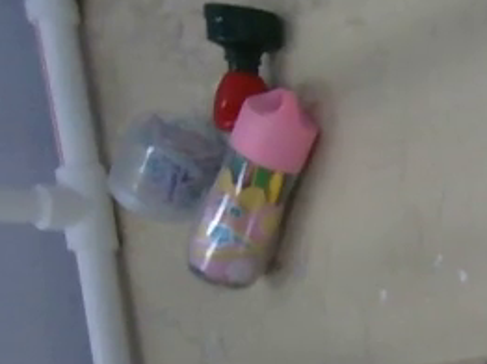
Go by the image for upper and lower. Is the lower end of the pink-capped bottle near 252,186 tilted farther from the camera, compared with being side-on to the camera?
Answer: Yes.
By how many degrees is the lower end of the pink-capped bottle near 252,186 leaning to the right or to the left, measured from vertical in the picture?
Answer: Left by 20°.
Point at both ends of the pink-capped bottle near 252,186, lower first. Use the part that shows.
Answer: 218,284 and 288,89
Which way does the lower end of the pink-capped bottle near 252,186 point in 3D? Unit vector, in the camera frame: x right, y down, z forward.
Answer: (-0.31, 0.86, 0.41)
